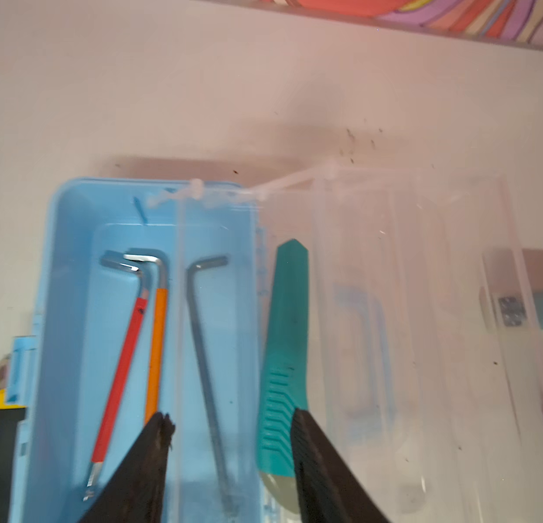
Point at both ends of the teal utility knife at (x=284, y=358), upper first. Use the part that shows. (x=295, y=239) and (x=270, y=506)
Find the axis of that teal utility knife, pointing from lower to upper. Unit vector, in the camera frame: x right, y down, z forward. x=0.11, y=-0.94, z=0.31
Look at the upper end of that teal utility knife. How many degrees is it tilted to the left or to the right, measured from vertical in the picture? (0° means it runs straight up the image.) To the right by 5 deg.
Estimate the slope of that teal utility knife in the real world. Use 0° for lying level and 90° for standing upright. 3 deg.
